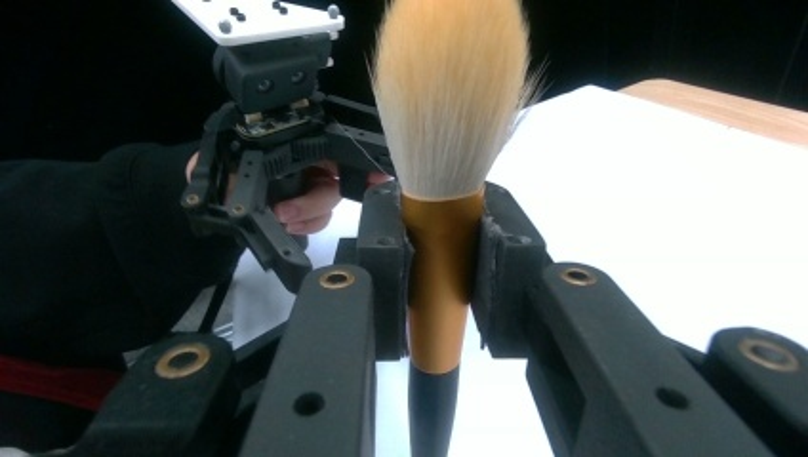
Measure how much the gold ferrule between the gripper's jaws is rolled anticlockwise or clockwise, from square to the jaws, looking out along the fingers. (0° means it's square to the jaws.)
0 degrees.
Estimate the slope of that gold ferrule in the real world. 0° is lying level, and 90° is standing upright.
74 degrees.
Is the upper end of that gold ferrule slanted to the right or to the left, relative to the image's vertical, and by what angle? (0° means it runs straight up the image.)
Right by 3 degrees.
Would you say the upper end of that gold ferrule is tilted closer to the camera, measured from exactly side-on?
Yep.
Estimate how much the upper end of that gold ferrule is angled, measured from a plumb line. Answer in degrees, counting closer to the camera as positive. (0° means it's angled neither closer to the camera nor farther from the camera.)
-7
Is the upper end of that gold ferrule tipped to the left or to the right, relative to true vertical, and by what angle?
Right by 15 degrees.
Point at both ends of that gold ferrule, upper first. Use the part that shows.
column 445, row 188 and column 434, row 372
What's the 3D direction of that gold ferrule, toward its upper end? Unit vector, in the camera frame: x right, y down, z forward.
[0.01, -0.89, -0.46]
